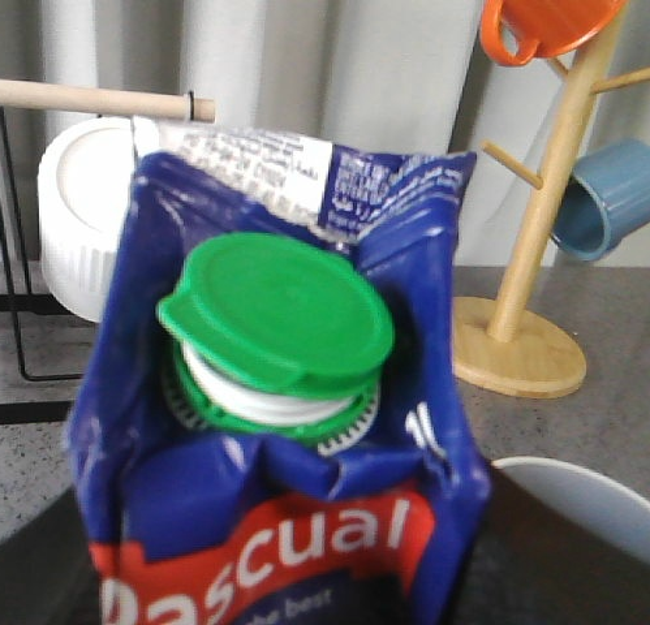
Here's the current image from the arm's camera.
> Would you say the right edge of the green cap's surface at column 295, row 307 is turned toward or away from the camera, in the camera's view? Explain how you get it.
Normal (right, down, forward): (0.31, -0.69, -0.65)
Result: Away
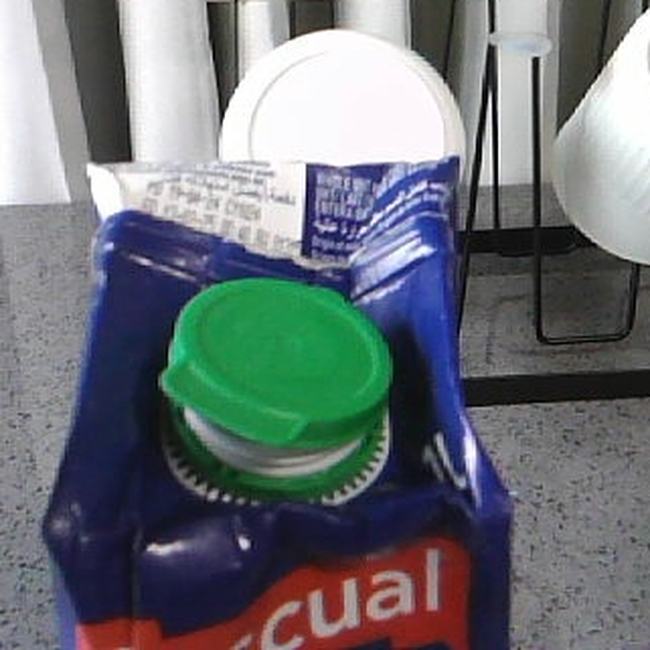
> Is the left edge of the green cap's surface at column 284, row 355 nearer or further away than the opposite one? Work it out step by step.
Normal (right, down, forward): (0.22, -0.76, -0.61)
Result: Nearer
